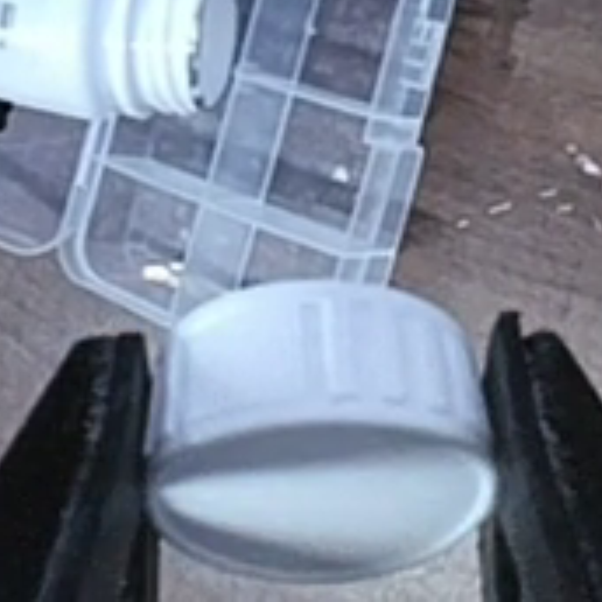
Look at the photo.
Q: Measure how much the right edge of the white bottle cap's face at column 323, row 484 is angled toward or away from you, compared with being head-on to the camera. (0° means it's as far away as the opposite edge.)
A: 4 degrees away
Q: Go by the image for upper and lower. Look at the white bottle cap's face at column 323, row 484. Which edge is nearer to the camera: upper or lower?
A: upper
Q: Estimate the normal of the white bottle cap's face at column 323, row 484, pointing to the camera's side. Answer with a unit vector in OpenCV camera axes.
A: x=0.03, y=0.72, z=-0.69
